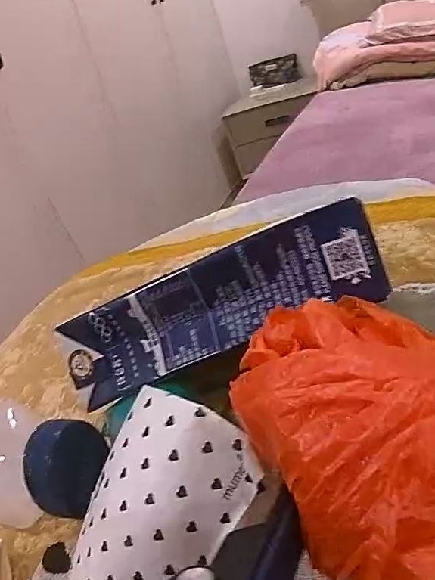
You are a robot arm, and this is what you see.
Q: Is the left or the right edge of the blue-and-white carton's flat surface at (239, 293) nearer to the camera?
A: the right edge
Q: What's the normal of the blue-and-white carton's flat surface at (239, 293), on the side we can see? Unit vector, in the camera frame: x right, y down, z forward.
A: (-0.31, 0.08, -0.95)
